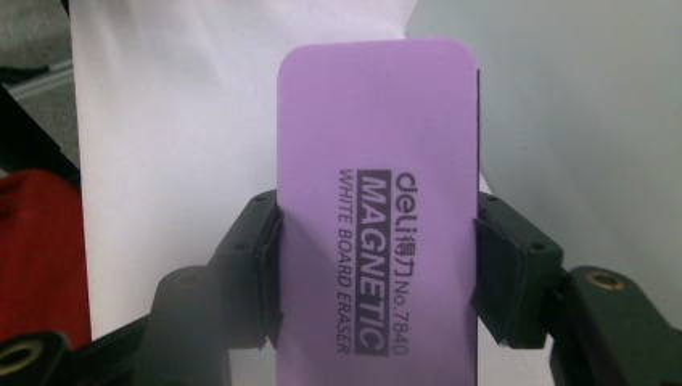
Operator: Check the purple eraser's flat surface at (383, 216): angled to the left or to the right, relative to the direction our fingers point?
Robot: left
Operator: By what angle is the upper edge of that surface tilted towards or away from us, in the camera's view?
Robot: 0°
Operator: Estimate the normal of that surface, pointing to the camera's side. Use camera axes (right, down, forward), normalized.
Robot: (-0.12, -0.06, -0.99)
